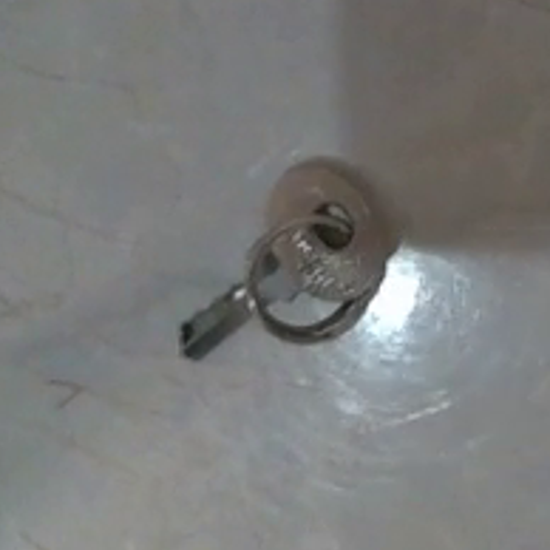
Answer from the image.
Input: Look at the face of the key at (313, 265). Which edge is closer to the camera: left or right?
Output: right
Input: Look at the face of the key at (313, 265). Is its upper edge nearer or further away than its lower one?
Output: nearer
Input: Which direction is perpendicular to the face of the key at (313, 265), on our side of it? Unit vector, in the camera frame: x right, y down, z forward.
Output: (-0.38, 0.40, -0.83)
